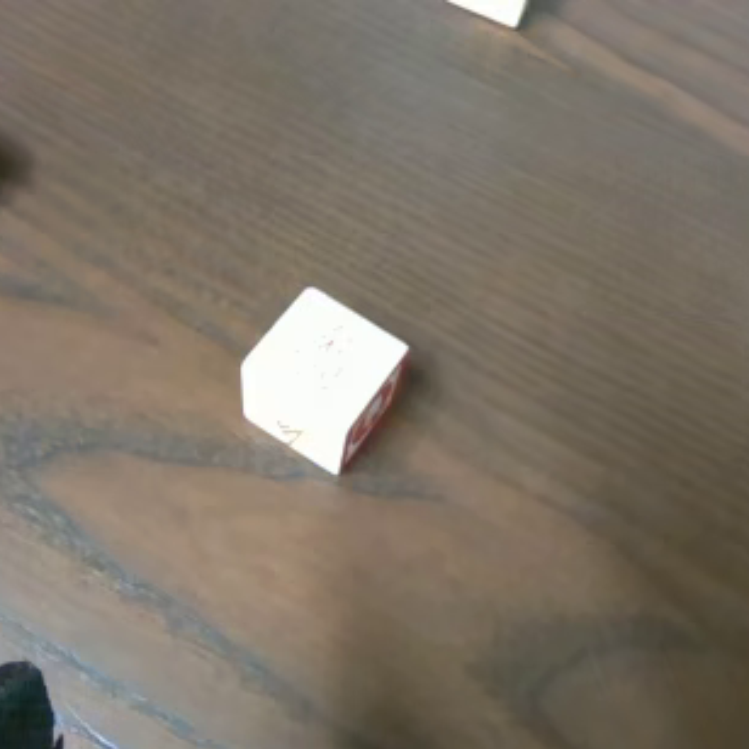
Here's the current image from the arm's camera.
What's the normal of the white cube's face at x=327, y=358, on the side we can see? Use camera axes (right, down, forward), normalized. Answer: [0.10, -0.44, -0.89]
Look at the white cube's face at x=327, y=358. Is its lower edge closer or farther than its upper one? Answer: Closer.
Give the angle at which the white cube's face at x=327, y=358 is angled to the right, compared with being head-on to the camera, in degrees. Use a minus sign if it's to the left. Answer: 3
